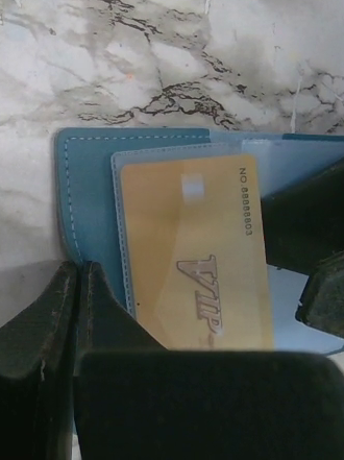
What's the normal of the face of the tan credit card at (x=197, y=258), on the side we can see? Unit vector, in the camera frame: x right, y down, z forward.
x=0.40, y=0.04, z=-0.92
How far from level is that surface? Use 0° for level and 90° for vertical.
13°
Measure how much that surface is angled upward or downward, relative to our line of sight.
down by 6°
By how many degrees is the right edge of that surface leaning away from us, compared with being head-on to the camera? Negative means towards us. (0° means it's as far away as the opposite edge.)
27
